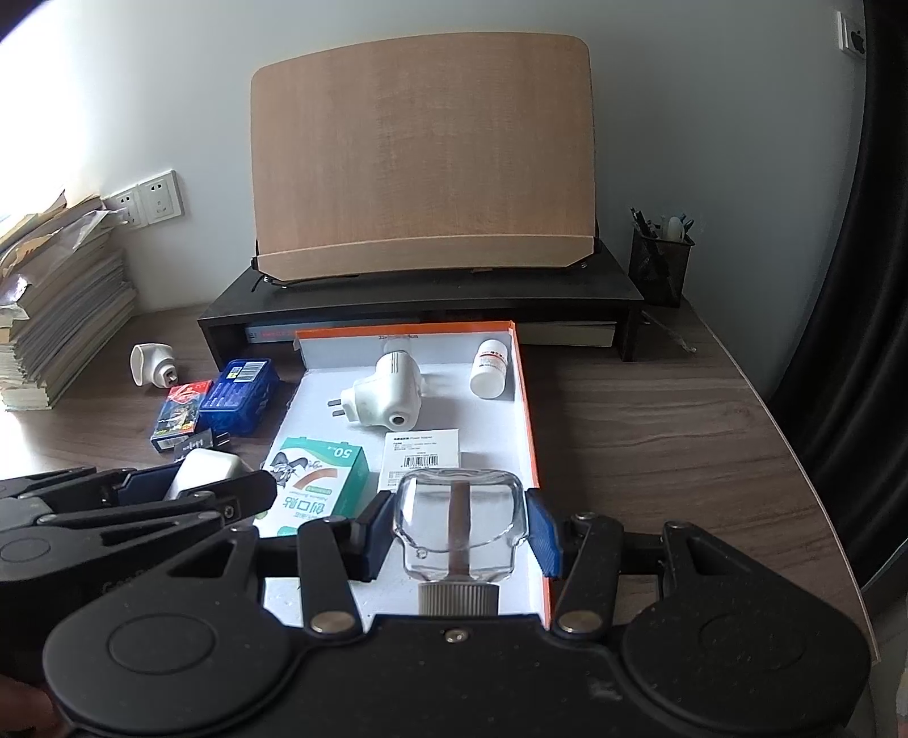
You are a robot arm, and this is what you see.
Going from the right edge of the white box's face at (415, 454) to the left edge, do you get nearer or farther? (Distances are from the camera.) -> farther
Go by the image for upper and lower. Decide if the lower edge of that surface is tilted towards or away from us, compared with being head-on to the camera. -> towards
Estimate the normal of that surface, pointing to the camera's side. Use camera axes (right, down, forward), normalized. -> x=-0.08, y=-0.80, z=-0.59
